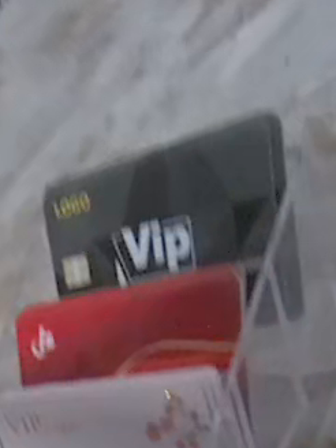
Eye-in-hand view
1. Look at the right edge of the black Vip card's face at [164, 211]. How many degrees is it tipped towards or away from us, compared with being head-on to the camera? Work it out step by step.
Normal (right, down, forward): x=-0.54, y=0.21, z=-0.82
Result: towards by 34°
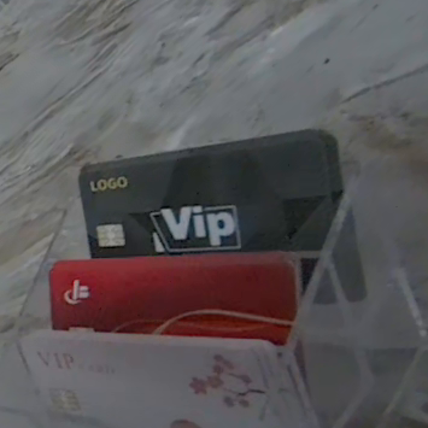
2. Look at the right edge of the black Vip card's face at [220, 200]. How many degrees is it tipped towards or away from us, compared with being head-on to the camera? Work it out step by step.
Normal (right, down, forward): x=-0.52, y=0.20, z=-0.83
Result: towards by 32°
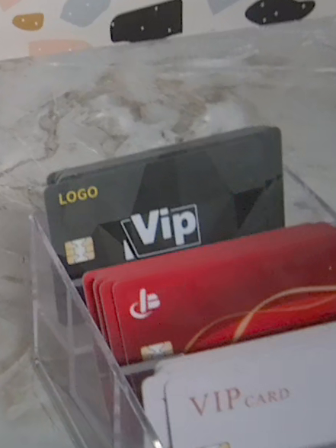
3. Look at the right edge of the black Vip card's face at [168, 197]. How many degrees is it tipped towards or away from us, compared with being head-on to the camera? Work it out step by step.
Normal (right, down, forward): x=0.58, y=0.07, z=-0.81
Result: away by 36°
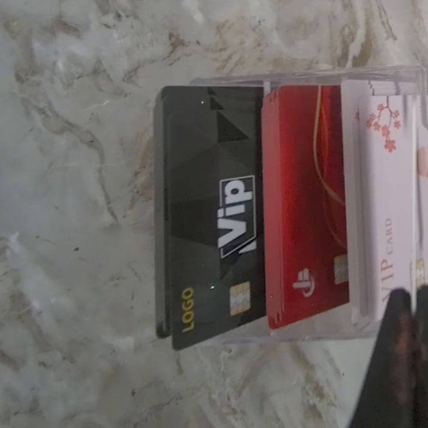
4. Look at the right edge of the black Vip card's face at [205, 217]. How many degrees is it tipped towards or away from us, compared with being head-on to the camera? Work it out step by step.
Normal (right, down, forward): x=0.33, y=0.13, z=-0.94
Result: away by 18°
